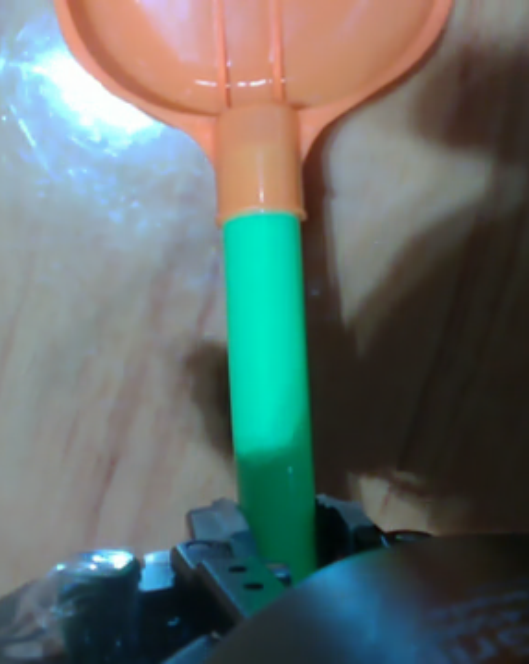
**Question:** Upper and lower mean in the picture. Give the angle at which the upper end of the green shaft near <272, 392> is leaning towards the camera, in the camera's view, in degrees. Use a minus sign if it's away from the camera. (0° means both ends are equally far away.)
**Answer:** -4

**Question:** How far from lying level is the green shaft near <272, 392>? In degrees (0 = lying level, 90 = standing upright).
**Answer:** 23°.

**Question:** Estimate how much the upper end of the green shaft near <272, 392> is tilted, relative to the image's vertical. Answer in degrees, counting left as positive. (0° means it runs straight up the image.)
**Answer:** 3

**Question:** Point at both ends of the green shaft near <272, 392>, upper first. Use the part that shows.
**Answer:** <262, 212> and <283, 578>

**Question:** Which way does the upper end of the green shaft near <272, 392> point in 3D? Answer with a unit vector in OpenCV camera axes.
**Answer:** x=-0.05, y=-0.99, z=0.14

